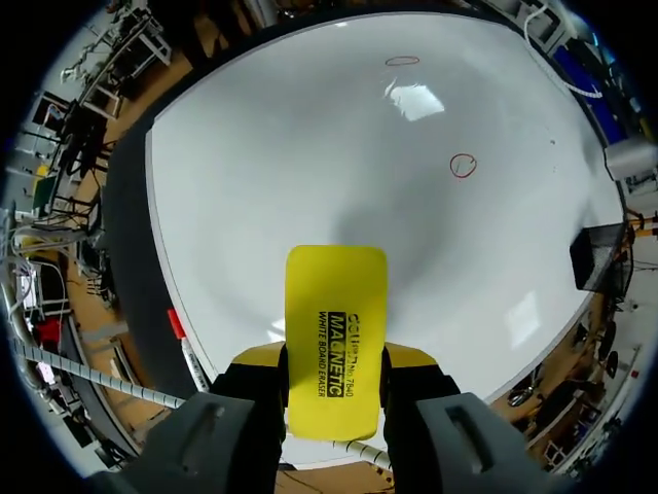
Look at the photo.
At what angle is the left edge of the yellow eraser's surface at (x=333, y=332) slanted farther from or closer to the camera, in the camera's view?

1° farther

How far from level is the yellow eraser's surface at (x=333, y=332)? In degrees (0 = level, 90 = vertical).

10°

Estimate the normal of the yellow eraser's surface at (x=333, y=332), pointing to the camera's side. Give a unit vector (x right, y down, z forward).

x=-0.04, y=-0.21, z=-0.98

